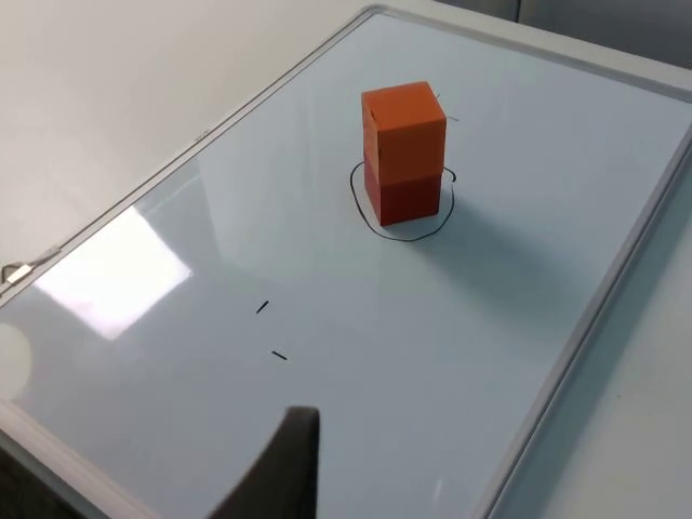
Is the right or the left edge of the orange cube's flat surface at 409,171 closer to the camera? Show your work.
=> Normal (right, down, forward): x=0.20, y=0.75, z=-0.62
Result: Left.
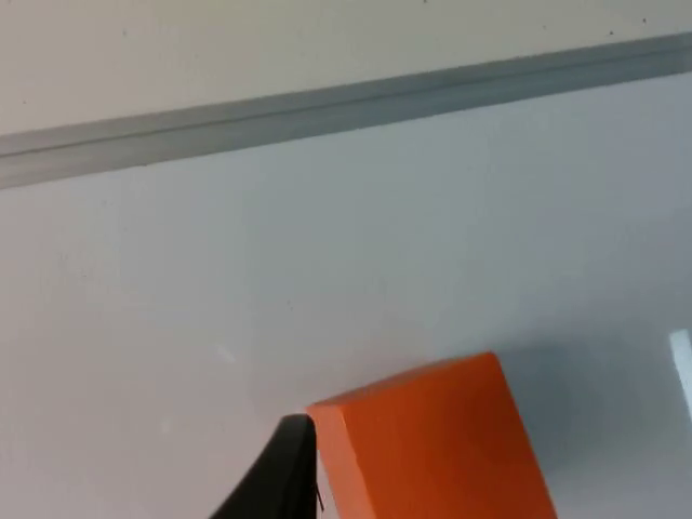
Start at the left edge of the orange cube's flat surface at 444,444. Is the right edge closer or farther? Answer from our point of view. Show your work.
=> Normal (right, down, forward): x=0.24, y=-0.26, z=-0.94
Result: Farther.
